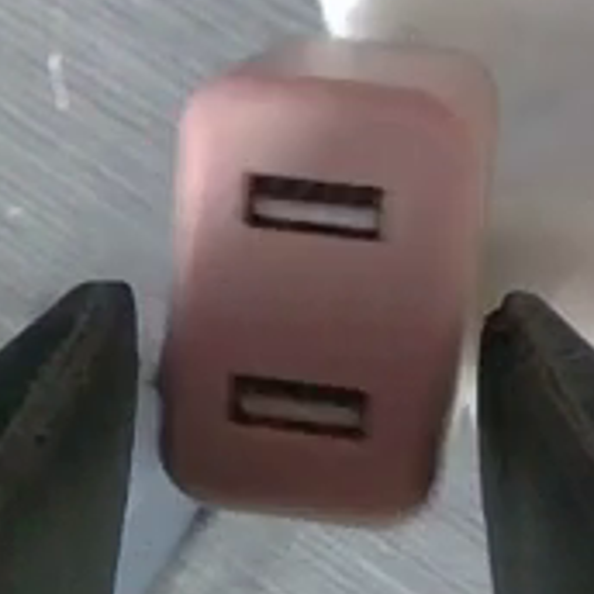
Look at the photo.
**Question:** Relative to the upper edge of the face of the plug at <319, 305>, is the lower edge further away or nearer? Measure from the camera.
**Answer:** Further away.

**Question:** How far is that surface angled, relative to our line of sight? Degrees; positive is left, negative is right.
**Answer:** 6

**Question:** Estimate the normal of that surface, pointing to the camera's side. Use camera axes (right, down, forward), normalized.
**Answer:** [-0.12, 0.19, -0.98]

